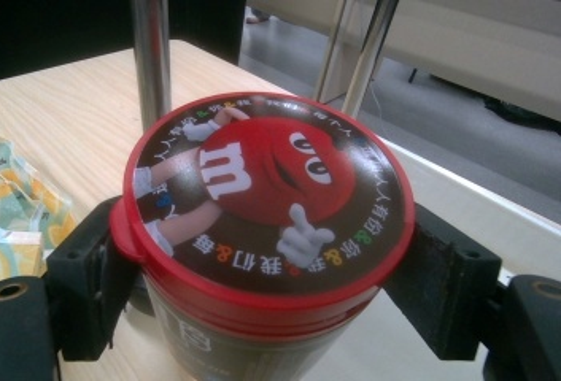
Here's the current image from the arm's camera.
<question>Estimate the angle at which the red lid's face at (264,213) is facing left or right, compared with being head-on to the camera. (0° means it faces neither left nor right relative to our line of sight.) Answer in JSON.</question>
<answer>{"direction": "right", "degrees": 10}</answer>
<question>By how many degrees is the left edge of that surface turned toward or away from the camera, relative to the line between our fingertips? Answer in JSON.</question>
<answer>{"direction": "toward", "degrees": 2}</answer>
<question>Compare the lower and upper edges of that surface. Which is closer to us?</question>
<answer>Lower</answer>
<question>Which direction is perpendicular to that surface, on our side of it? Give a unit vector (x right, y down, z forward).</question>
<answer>x=0.17, y=-0.62, z=-0.77</answer>
